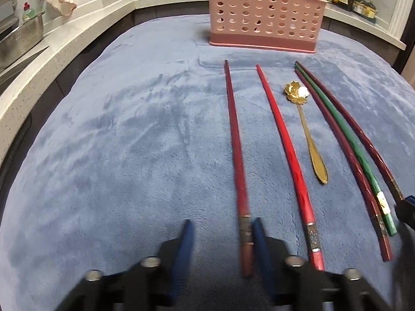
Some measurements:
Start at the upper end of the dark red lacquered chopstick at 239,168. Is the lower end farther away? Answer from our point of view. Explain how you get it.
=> Ends: lower 248,277; upper 225,60
Axis, upper to lower (right, down, forward): x=0.00, y=0.80, z=-0.59
Result: No
